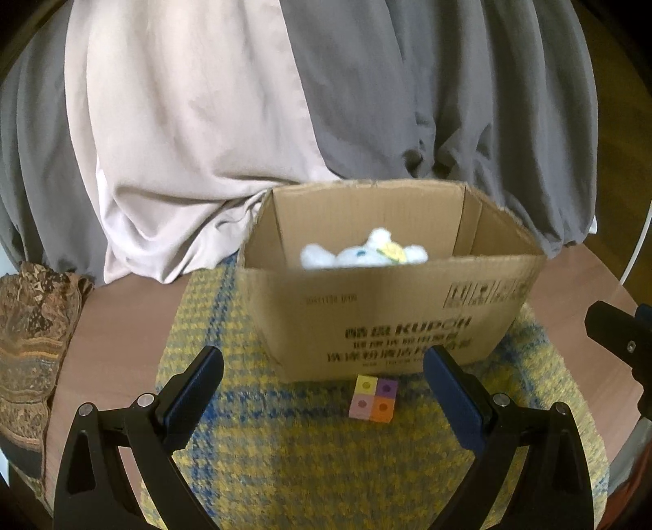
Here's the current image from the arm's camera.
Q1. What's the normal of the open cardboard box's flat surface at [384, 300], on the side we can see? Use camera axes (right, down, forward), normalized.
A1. [0.01, 0.62, -0.78]

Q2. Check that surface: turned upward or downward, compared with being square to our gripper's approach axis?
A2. Down

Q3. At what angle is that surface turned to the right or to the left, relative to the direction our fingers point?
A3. Left by 1 degree

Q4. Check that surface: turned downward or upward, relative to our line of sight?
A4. Down

